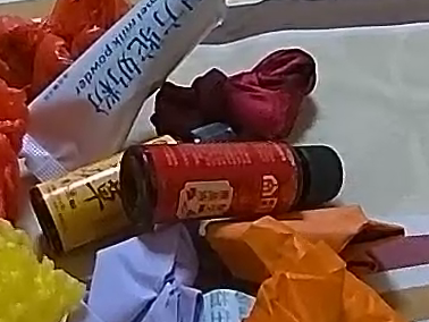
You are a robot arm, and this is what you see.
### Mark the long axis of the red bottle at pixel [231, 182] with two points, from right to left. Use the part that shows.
[342, 172] and [120, 189]

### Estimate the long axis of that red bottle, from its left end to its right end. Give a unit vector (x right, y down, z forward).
x=0.87, y=-0.05, z=0.49

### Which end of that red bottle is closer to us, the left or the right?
The left end.

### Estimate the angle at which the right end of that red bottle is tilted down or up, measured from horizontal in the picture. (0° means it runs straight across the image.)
4° up.

